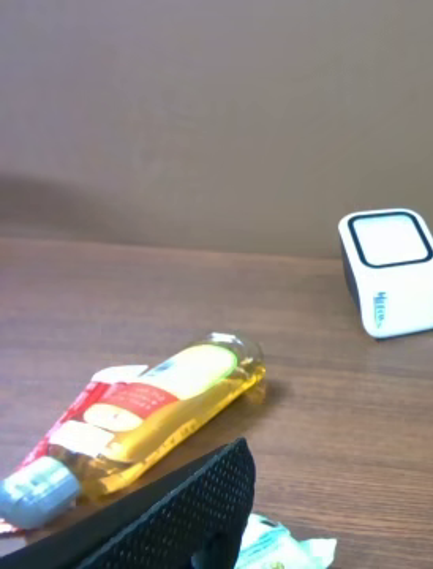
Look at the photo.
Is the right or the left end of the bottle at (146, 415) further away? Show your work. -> Ends: right (253, 339); left (1, 516)
Axis, left to right (right, down, forward): (0.72, -0.45, 0.54)
Result: Right.
